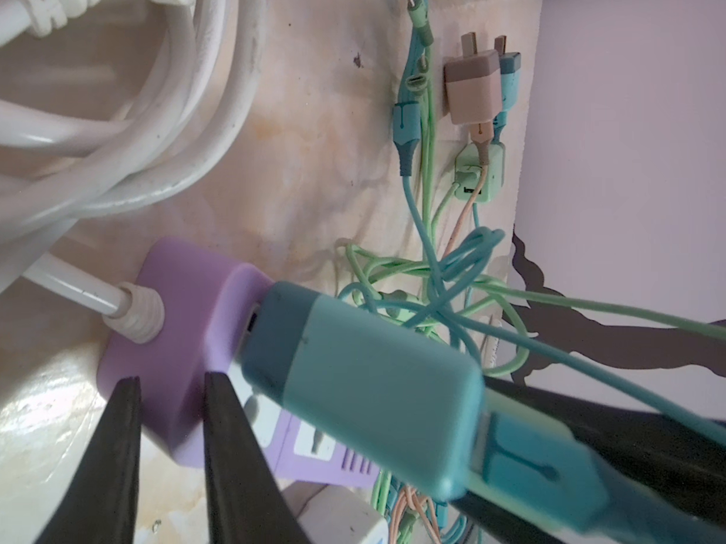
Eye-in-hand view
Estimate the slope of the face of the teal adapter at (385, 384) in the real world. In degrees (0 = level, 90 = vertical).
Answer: 85 deg
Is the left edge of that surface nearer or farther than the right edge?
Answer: farther
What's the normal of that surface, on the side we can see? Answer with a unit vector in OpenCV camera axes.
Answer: [-0.19, -0.31, -0.93]
